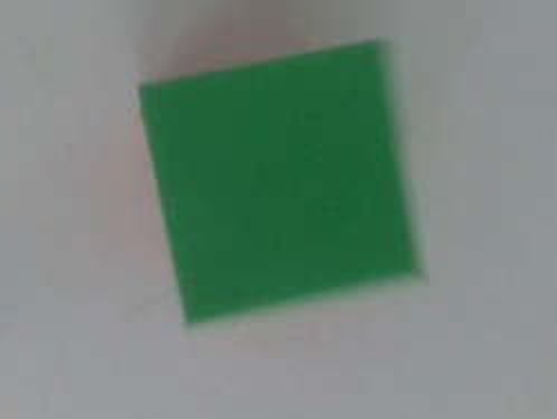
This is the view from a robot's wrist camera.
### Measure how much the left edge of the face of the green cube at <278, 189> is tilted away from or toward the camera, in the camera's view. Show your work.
Normal (right, down, forward): [0.10, 0.14, -0.99]
Result: 6 degrees toward.

